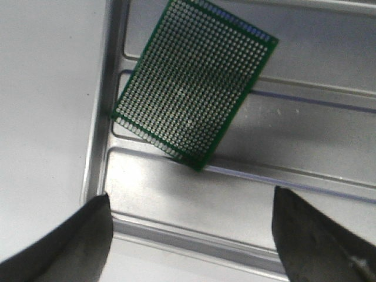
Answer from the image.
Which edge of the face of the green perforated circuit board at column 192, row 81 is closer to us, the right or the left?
The right edge.
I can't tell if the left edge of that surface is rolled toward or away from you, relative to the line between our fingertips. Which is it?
Away from me.
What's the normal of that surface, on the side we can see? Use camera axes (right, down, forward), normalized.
x=-0.18, y=0.09, z=-0.98
